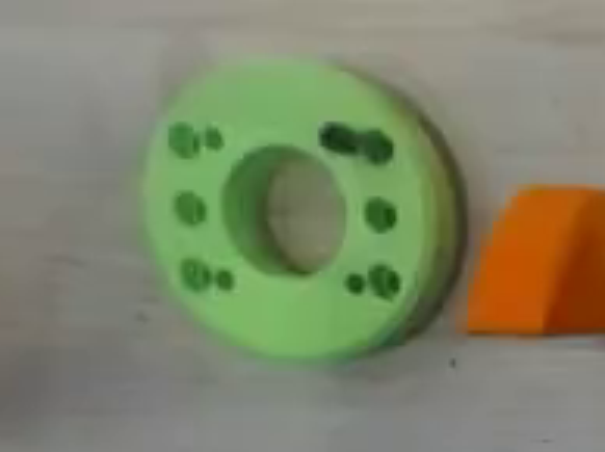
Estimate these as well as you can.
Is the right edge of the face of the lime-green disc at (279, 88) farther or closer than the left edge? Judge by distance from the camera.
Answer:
Closer.
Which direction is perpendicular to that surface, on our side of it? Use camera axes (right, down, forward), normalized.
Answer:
[-0.49, -0.04, -0.87]
